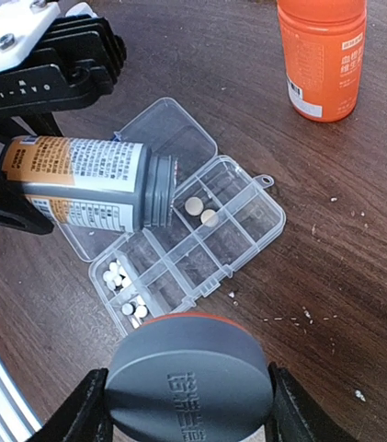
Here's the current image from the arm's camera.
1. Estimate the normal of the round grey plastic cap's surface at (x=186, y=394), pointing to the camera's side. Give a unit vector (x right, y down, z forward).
[0.02, 0.25, -0.97]
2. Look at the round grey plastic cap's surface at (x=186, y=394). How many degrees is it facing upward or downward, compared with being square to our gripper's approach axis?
10° upward.
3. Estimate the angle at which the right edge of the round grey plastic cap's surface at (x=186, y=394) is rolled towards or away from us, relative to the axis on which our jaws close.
0°.
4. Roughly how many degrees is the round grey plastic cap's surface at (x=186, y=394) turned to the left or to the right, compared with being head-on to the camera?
0°.
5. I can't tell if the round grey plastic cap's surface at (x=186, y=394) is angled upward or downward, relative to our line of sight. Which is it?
Downward.
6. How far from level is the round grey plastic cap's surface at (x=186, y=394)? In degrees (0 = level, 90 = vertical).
38°.
